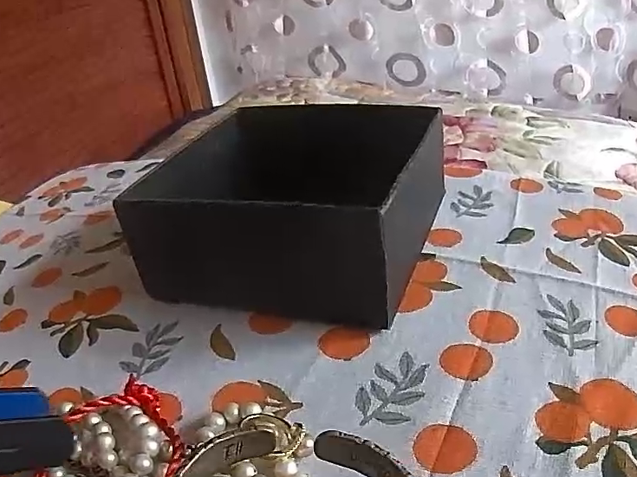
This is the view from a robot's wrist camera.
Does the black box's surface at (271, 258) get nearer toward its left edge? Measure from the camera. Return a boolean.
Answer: false
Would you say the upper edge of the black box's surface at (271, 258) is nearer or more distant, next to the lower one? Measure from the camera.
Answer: nearer
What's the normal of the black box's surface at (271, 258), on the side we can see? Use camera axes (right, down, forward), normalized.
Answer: [-0.36, 0.53, -0.77]
